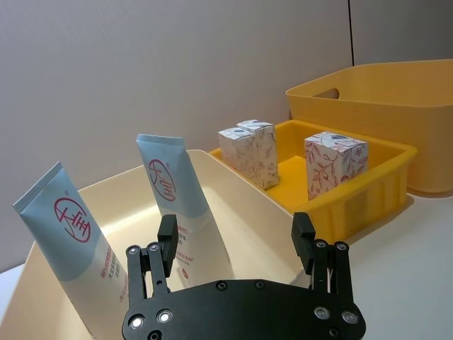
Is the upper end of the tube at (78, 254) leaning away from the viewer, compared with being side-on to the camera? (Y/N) N
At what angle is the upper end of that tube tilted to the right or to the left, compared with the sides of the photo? 28 degrees left
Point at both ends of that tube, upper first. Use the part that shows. (35, 171) and (123, 337)
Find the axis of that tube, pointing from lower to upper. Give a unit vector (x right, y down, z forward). [-0.30, -0.92, -0.26]
